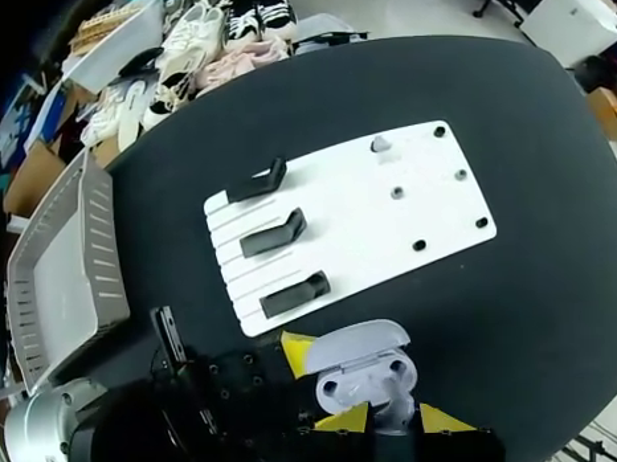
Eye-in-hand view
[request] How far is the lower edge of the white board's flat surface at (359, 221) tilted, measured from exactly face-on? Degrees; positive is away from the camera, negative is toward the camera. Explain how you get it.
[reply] Normal (right, down, forward): x=-0.11, y=-0.21, z=-0.97
Result: -14
